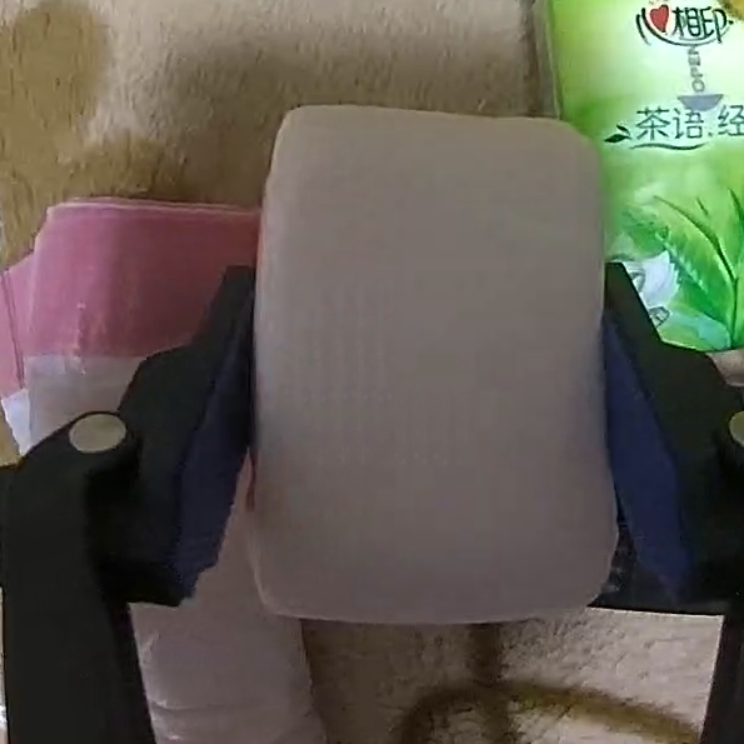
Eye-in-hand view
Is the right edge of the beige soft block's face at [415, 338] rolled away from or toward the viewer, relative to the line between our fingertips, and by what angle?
away from the viewer by 6°
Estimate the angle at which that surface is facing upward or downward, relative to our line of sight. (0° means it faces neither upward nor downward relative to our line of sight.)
upward by 4°
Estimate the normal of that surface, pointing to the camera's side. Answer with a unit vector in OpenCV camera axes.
x=0.05, y=-0.03, z=-1.00
